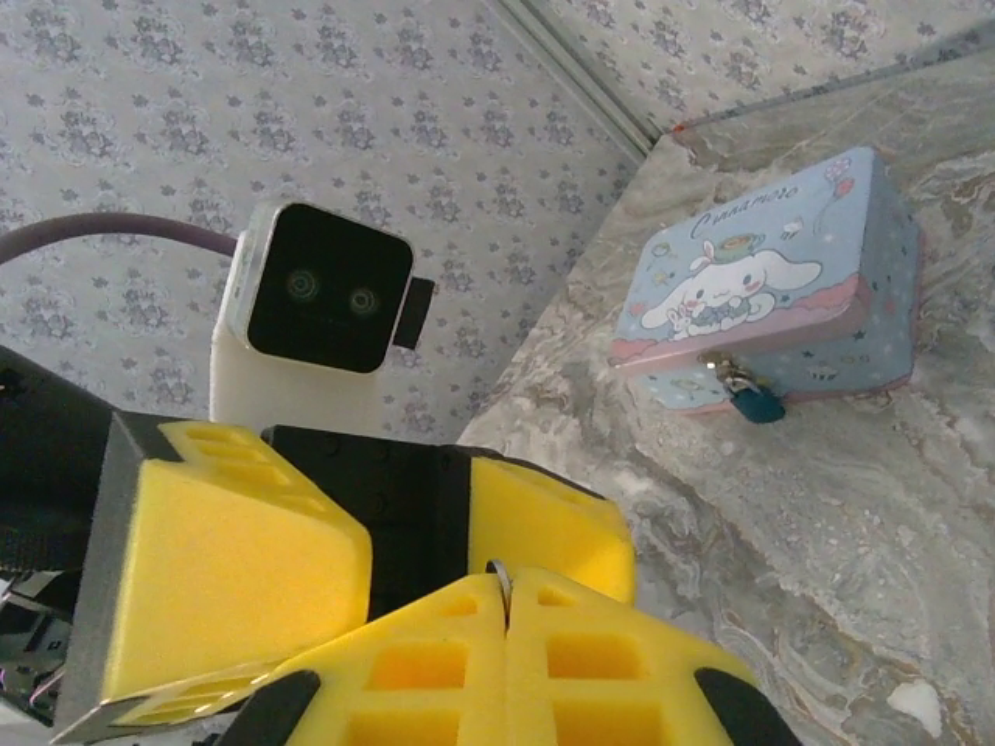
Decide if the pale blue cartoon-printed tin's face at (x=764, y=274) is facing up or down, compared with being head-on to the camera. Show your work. Normal (right, down, forward): x=-0.74, y=-0.51, z=-0.43
Result: up
